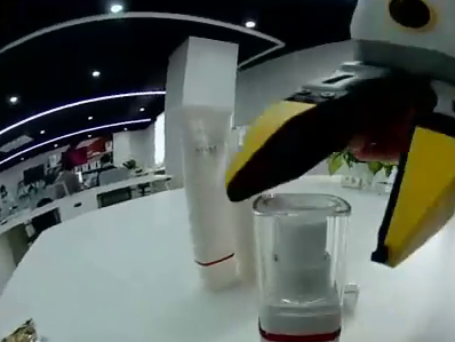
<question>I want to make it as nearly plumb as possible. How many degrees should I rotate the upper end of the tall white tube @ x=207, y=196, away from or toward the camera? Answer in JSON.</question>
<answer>{"turn": "toward", "degrees": 2}</answer>
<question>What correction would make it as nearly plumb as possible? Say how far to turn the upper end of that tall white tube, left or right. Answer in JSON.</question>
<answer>{"turn": "right", "degrees": 2}</answer>
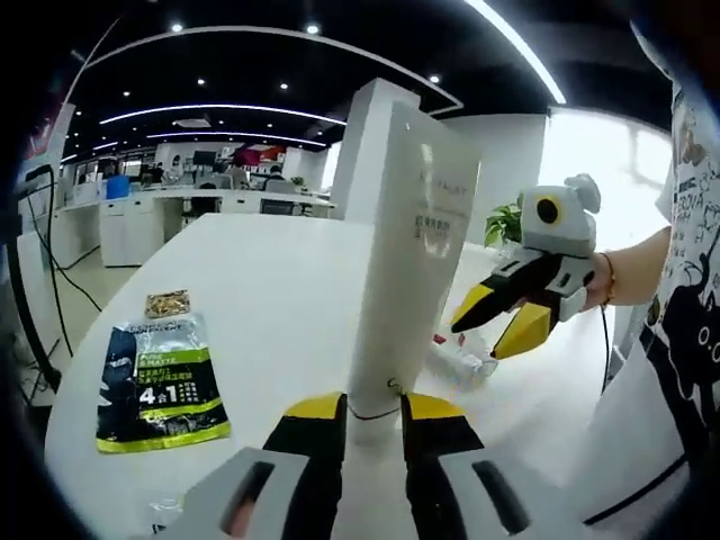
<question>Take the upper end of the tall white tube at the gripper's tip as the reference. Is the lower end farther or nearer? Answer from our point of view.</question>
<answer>farther</answer>
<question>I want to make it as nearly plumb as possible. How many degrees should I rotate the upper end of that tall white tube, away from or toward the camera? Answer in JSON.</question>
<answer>{"turn": "away", "degrees": 3}</answer>
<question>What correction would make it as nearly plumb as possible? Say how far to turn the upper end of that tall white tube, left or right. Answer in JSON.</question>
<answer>{"turn": "right", "degrees": 2}</answer>
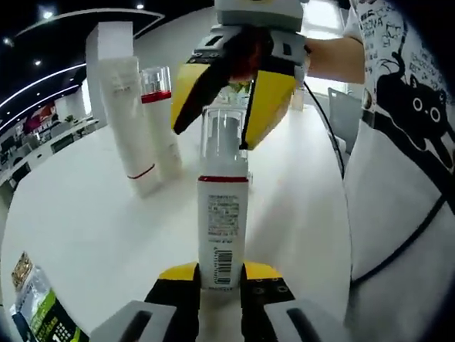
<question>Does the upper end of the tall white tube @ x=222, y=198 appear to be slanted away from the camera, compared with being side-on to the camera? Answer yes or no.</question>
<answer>no</answer>
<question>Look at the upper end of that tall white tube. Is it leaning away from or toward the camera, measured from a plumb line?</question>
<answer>away</answer>
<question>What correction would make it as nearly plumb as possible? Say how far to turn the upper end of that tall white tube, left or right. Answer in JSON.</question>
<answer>{"turn": "left", "degrees": 1}</answer>
